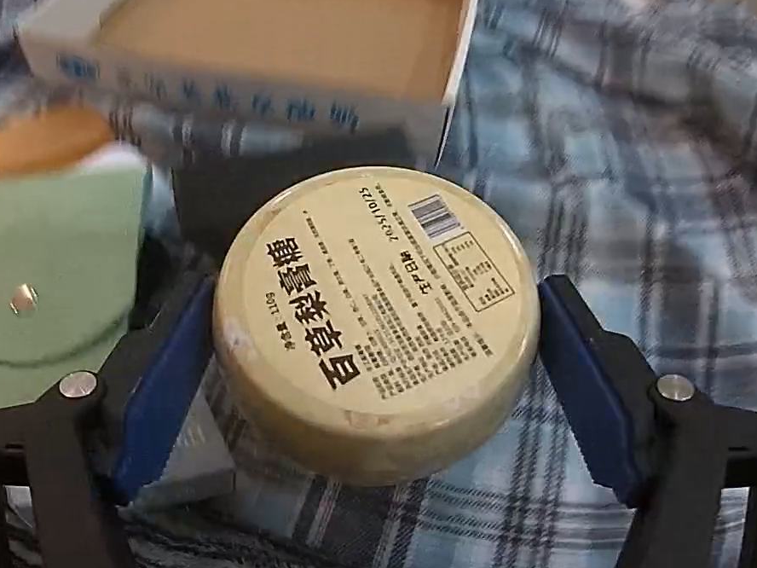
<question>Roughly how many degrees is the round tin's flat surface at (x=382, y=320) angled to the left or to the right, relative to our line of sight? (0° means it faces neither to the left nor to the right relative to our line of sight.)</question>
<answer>3° to the right</answer>
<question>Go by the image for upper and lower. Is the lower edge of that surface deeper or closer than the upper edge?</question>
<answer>closer</answer>
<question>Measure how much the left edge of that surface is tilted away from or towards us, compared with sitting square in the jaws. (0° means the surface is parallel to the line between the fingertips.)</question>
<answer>2° towards us</answer>
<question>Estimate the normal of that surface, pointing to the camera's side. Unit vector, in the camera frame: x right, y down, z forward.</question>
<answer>(0.04, -0.47, -0.88)</answer>
